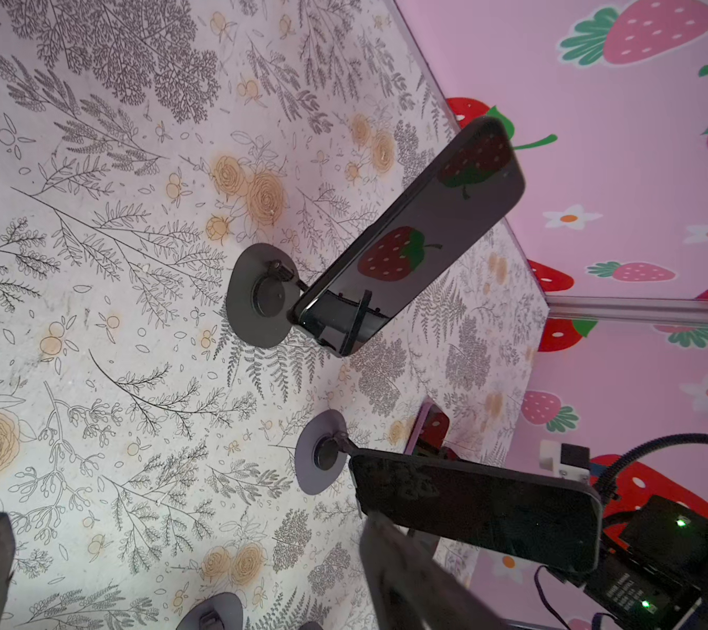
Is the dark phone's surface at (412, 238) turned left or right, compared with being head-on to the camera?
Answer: right
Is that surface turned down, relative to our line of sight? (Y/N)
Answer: Y
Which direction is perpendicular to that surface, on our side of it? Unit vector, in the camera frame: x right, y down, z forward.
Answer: x=0.53, y=0.54, z=-0.66
